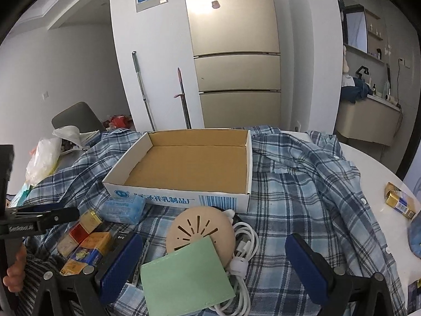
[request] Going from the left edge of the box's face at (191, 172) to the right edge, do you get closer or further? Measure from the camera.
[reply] closer
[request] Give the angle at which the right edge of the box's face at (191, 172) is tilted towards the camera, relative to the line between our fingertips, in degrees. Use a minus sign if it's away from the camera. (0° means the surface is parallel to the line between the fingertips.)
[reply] 5
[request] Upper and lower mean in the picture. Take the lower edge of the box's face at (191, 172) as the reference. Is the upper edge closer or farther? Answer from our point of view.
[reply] farther
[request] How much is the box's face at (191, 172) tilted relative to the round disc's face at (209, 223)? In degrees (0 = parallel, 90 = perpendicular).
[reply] 23 deg
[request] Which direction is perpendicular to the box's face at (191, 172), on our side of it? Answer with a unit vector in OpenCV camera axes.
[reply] (-0.09, -0.82, -0.56)
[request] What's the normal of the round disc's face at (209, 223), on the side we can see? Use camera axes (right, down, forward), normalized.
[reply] (-0.32, -0.56, -0.77)
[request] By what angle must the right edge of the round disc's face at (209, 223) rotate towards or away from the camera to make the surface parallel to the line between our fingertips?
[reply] turn it 18 deg away from the camera
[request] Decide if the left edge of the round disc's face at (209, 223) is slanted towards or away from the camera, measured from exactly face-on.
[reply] away from the camera
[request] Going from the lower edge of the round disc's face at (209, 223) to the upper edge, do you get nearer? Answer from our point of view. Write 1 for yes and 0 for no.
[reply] 0
